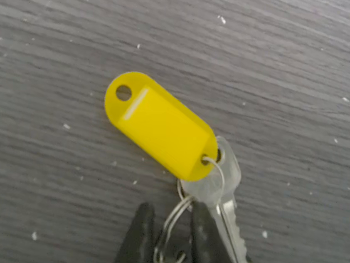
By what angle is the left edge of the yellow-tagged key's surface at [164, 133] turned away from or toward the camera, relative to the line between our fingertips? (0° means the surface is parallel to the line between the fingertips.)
Toward the camera by 8 deg
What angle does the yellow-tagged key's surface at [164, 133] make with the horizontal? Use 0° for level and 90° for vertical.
5 deg
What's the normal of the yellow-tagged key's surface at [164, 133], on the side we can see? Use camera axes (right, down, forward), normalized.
(0.14, 0.01, -0.99)
